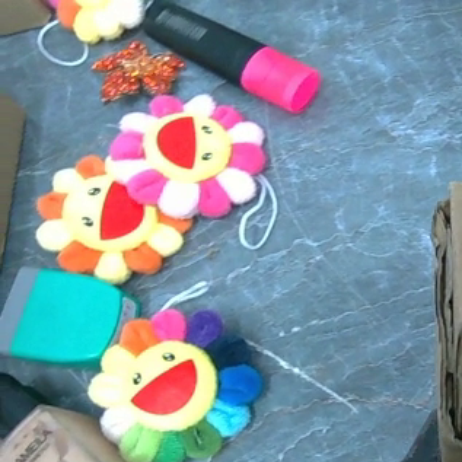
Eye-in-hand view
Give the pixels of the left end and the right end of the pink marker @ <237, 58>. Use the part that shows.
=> <146, 16> and <316, 94>
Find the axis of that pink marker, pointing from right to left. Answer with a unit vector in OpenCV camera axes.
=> x=-0.70, y=-0.38, z=0.61
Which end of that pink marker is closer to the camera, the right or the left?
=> Right
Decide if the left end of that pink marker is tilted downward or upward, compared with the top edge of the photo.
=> Up
